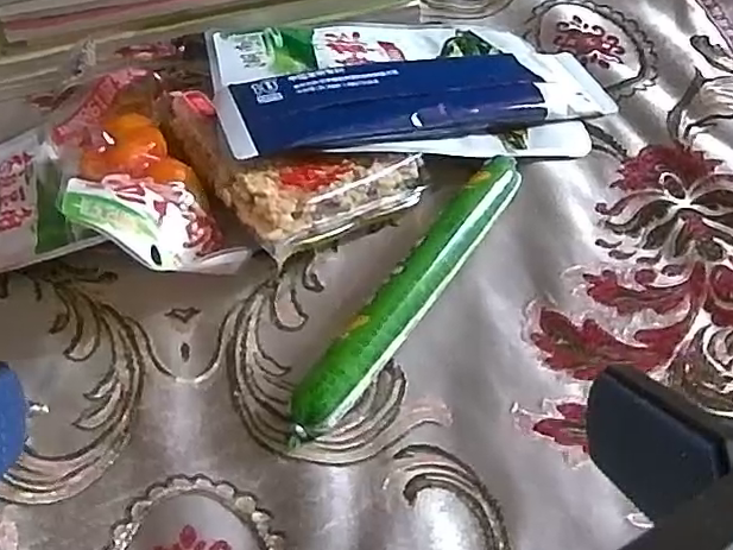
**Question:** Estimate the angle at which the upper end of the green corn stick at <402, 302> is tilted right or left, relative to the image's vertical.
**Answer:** 38° right

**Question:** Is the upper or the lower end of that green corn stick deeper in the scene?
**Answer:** upper

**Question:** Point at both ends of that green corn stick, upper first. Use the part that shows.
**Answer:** <512, 159> and <289, 441>

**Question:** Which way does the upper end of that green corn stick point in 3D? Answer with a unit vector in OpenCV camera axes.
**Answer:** (0.56, -0.67, 0.49)

